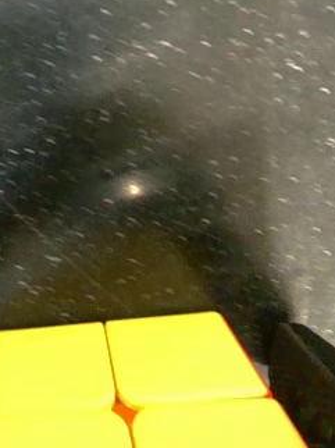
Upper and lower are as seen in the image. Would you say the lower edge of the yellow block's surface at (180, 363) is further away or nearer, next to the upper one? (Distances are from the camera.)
Nearer
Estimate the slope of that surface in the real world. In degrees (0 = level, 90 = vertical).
86 degrees
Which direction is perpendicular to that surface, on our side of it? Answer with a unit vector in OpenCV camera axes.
(0.00, -0.90, -0.43)
